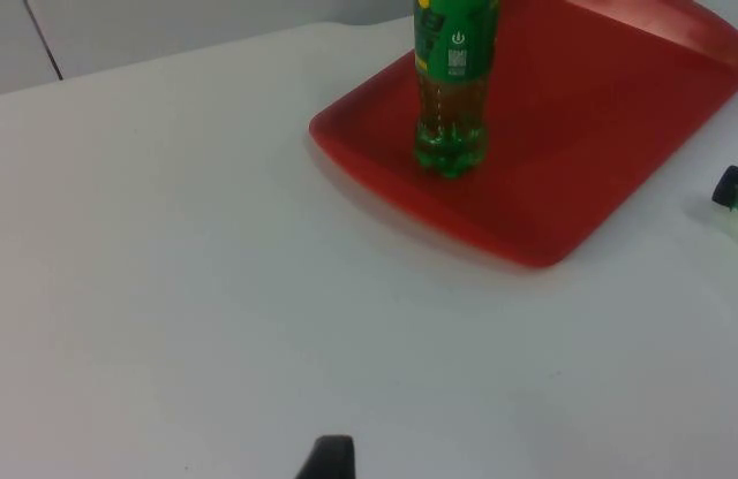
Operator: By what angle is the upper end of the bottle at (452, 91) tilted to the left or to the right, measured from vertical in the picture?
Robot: 3° to the right
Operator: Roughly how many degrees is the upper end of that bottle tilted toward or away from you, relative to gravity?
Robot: 8° toward me
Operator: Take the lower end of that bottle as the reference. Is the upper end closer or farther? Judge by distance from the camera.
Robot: Closer
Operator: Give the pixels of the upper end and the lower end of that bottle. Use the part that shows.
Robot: (457, 0) and (447, 176)
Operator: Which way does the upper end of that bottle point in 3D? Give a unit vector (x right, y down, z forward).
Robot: x=-0.06, y=-0.58, z=-0.81
